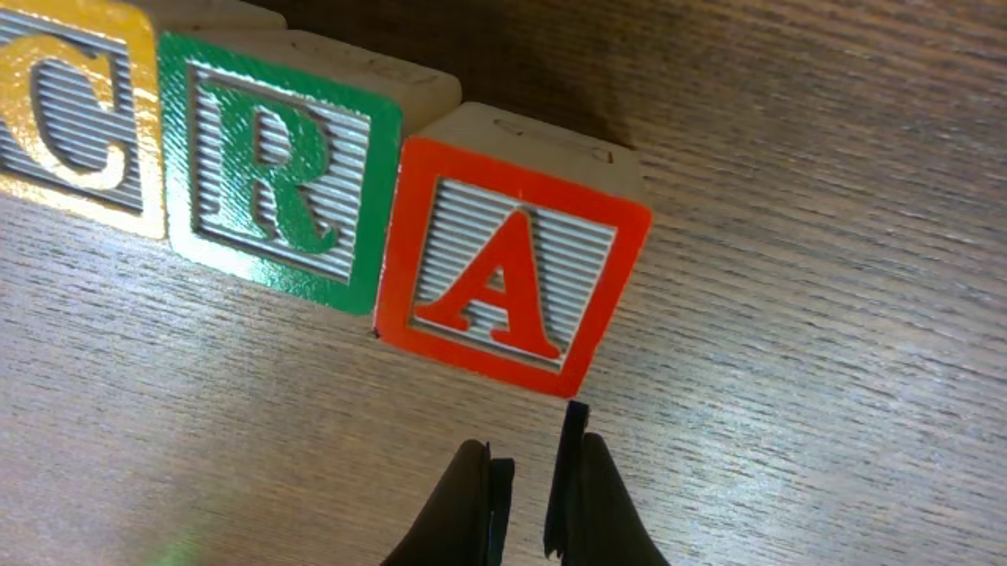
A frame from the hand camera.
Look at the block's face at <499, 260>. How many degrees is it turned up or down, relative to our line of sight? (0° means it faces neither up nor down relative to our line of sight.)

24° down

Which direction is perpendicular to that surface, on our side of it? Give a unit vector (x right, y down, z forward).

(-0.14, 0.45, -0.88)

